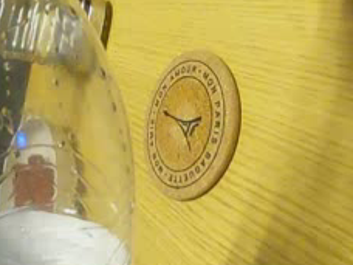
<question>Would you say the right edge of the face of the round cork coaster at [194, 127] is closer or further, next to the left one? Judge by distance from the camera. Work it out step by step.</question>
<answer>Normal (right, down, forward): (-0.80, -0.16, -0.58)
Result: Closer.</answer>
